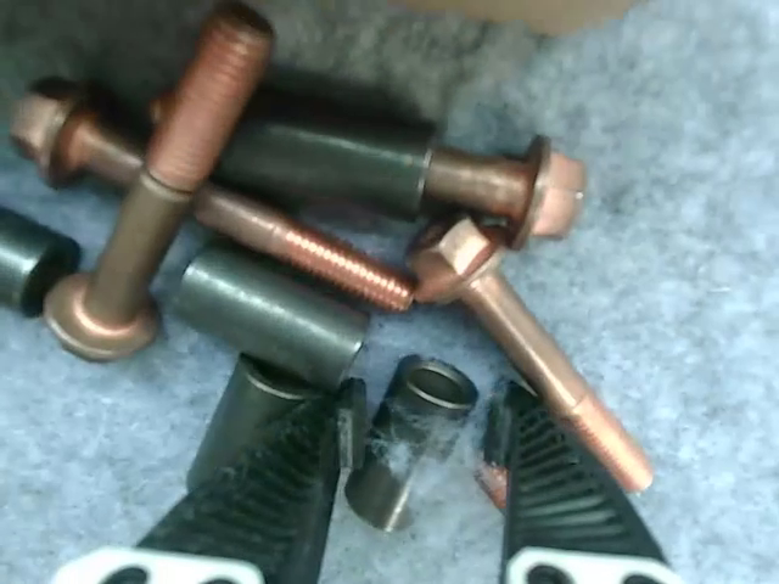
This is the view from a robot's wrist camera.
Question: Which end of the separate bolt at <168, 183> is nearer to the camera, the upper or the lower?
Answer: Upper

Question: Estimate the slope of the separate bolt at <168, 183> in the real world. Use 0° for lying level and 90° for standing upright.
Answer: 9 degrees

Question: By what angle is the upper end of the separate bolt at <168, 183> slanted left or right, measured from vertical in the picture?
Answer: Right by 25 degrees

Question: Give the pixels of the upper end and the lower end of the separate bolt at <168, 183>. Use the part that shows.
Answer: <251, 10> and <85, 358>

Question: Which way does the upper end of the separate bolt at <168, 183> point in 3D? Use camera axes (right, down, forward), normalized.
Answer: x=0.55, y=-0.68, z=-0.48

